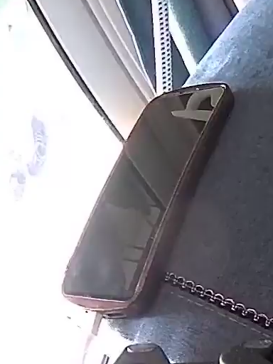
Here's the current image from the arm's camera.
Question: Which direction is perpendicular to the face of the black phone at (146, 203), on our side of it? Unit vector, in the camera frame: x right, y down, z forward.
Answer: [-0.54, -0.64, -0.55]

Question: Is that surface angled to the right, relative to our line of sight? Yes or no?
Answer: no

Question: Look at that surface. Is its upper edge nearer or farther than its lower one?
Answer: farther

